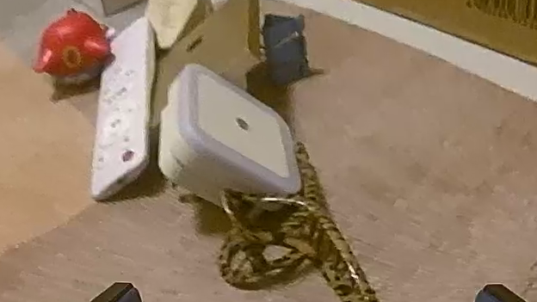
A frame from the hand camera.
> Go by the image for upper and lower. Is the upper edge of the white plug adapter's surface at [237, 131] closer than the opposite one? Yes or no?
No
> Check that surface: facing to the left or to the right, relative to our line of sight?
Right
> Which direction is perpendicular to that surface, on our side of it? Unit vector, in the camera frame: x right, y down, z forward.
(0.57, -0.67, -0.48)
